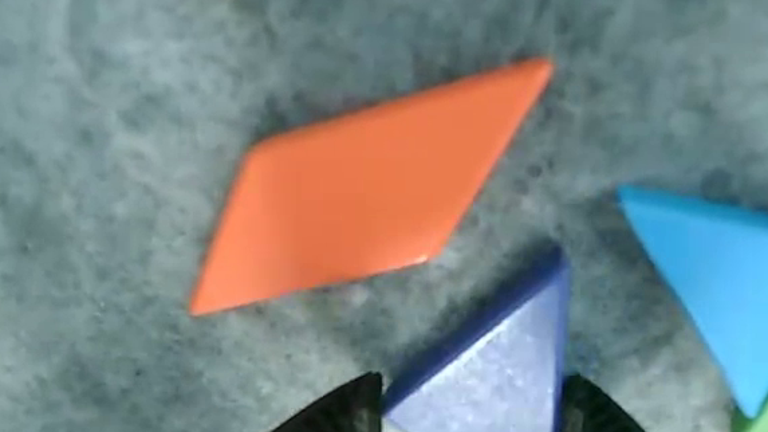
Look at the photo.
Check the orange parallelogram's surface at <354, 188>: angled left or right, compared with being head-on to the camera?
left
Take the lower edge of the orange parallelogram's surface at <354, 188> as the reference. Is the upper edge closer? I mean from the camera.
yep
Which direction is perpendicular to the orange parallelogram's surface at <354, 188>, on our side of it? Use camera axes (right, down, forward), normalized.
(-0.16, 0.39, -0.90)
